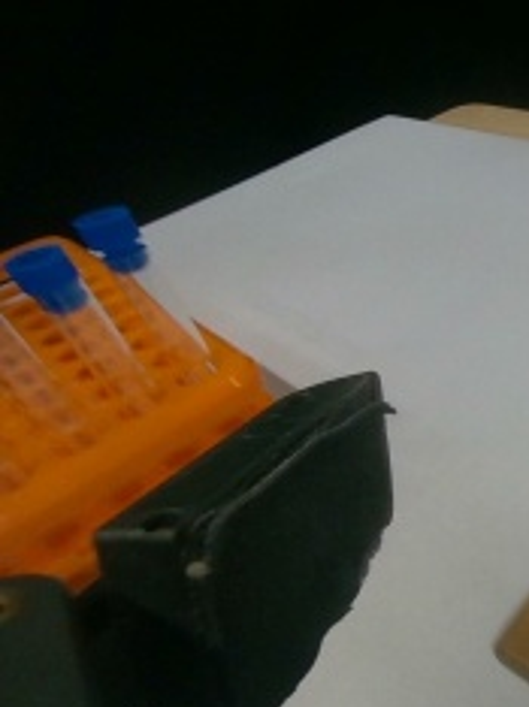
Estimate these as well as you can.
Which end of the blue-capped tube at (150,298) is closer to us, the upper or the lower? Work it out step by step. Ends: lower (201,379); upper (93,210)
Axis, upper to lower (right, down, forward): x=0.31, y=0.70, z=0.65
Result: Upper
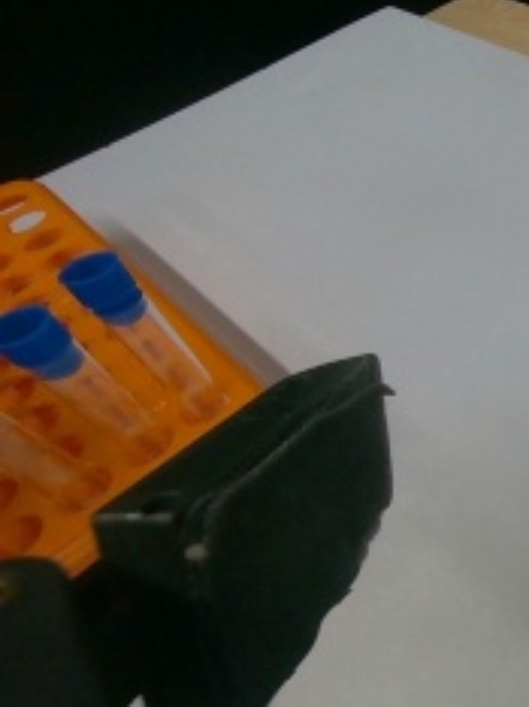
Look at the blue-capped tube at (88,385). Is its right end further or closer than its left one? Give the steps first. Ends: right (157,452); left (10,312)
Axis, left to right (right, down, forward): x=0.30, y=0.58, z=0.75
Result: Further
